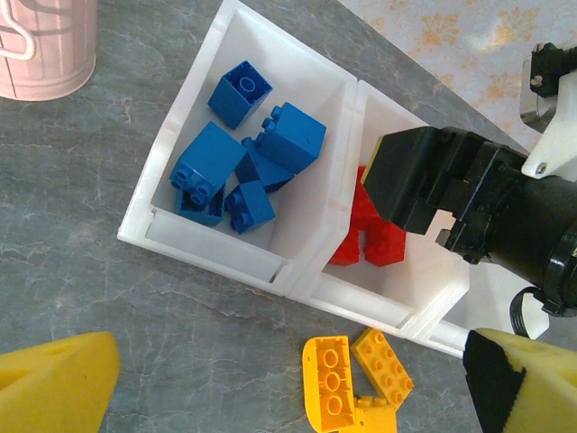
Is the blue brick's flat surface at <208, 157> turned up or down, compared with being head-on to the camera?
Up
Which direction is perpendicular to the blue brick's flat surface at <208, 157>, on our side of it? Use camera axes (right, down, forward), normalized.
(0.48, -0.30, -0.82)
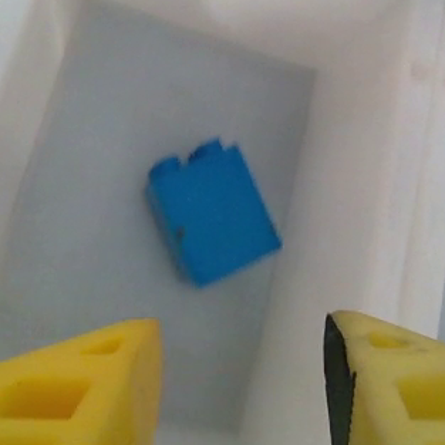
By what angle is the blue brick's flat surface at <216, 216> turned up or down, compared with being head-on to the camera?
0°
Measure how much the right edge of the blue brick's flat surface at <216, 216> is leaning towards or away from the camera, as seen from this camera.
9° away from the camera
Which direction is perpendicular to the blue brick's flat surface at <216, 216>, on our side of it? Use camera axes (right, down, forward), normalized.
(0.17, 0.00, -0.99)
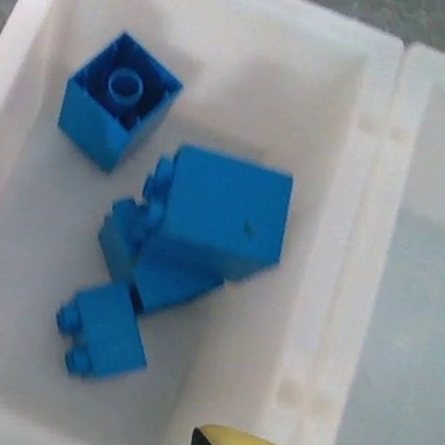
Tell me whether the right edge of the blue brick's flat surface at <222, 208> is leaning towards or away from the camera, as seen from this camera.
Away from the camera
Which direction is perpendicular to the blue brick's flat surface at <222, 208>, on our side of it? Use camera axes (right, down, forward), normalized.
(0.31, -0.26, -0.91)
